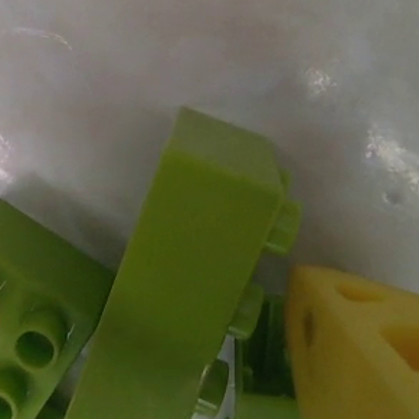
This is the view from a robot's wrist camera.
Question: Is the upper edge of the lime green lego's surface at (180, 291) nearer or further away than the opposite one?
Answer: nearer

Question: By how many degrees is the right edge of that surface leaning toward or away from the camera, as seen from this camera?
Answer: toward by 6°

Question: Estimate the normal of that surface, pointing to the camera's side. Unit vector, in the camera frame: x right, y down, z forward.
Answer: [-0.05, 0.36, -0.93]

